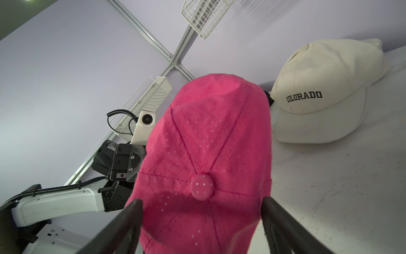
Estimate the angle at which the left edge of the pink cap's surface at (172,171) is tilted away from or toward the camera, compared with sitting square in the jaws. 3° away from the camera
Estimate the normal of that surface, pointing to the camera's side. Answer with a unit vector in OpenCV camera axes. [-0.04, -0.19, -0.98]
